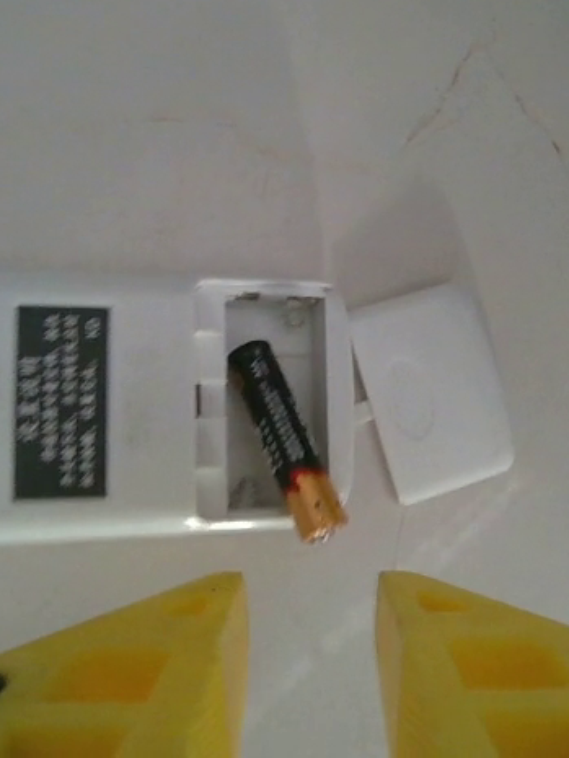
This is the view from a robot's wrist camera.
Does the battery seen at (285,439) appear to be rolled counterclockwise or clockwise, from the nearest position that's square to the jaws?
counterclockwise

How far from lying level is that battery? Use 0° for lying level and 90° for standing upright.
17°

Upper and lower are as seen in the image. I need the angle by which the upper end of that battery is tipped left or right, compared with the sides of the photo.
24° left

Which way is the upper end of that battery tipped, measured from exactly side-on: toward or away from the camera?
away

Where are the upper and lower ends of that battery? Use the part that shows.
(243,344) and (329,536)

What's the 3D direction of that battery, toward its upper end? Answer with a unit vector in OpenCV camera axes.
(-0.40, -0.87, 0.28)

